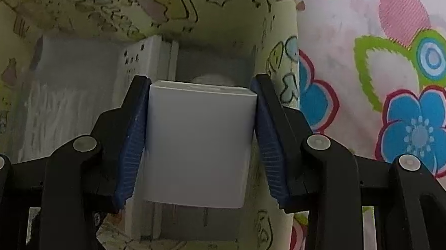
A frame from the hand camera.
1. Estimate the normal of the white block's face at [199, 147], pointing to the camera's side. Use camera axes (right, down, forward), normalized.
(0.02, 0.25, -0.97)
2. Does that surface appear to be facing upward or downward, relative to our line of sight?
downward
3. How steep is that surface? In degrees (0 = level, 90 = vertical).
21°
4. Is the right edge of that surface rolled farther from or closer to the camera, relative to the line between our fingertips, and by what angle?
3° closer to the camera
